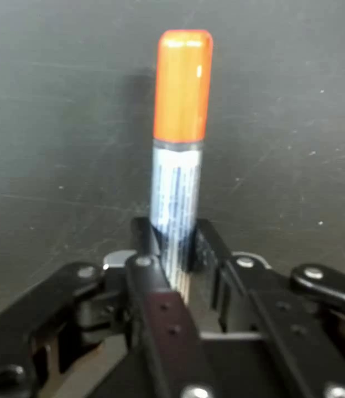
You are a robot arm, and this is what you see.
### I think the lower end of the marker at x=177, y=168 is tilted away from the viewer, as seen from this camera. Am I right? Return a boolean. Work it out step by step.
Ends: lower x=170, y=299; upper x=185, y=30
Axis, upper to lower (right, down, forward): x=-0.05, y=0.94, z=0.34
Result: True

